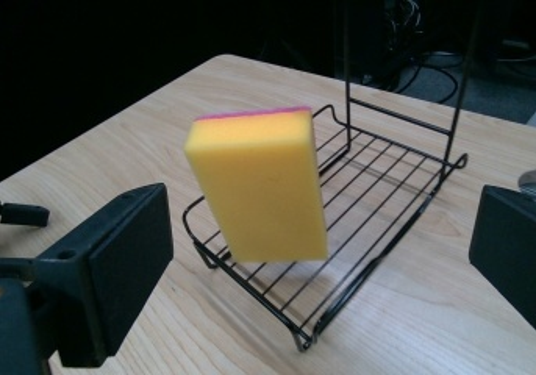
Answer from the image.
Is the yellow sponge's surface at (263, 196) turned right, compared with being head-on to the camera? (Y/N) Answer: N
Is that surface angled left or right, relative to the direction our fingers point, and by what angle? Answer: 4° left
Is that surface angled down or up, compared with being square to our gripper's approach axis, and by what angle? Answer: 26° down
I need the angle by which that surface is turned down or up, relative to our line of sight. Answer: 46° down
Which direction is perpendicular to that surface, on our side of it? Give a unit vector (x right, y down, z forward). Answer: (-0.12, 0.70, -0.71)
